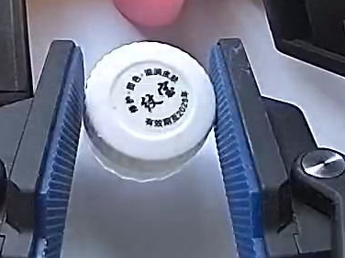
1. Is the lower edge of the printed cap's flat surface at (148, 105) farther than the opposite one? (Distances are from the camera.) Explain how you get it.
Normal (right, down, forward): [0.13, -0.27, -0.95]
Result: no
